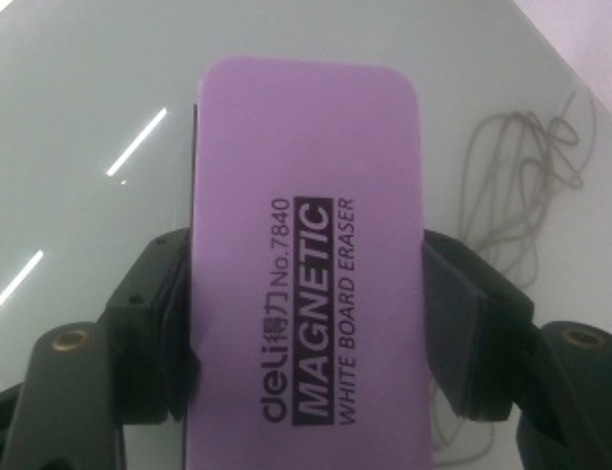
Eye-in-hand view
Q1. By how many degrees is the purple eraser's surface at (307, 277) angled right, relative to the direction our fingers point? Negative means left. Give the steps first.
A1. Normal (right, down, forward): (0.23, -0.16, -0.96)
Fingers: (-0.10, -0.30, 0.95)
Result: 8

